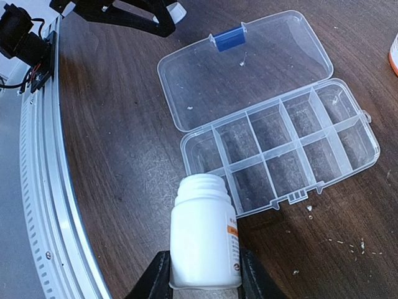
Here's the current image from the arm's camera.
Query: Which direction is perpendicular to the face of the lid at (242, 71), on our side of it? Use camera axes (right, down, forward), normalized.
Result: x=-0.34, y=-0.28, z=-0.90
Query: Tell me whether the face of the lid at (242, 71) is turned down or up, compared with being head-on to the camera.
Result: Up.
